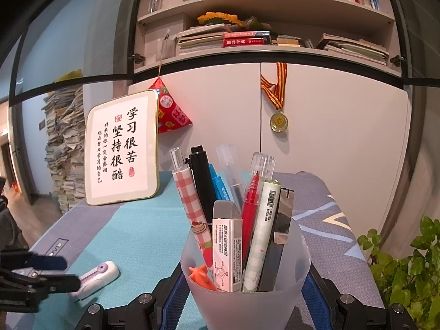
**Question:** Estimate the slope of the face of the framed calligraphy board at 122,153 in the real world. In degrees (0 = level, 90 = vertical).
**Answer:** 64 degrees

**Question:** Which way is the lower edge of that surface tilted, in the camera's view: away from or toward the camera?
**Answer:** toward

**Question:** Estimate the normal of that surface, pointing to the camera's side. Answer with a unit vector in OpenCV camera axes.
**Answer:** (0.02, -0.14, -0.99)

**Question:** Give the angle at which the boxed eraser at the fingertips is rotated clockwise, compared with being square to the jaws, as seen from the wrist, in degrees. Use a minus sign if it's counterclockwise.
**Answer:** 0

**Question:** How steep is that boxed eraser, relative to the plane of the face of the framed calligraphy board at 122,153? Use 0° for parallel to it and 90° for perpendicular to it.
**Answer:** 3 degrees

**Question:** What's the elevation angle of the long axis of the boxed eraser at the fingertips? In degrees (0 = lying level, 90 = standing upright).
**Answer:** 60 degrees

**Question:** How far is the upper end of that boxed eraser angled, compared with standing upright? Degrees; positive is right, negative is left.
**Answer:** 6

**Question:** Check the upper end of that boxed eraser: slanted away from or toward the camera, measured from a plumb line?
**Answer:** away

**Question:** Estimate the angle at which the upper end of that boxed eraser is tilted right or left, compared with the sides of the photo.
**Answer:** 0 degrees

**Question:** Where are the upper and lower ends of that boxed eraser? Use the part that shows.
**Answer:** 227,200 and 228,292

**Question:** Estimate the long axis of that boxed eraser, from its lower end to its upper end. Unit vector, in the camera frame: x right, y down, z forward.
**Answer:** (0.02, -0.98, 0.19)

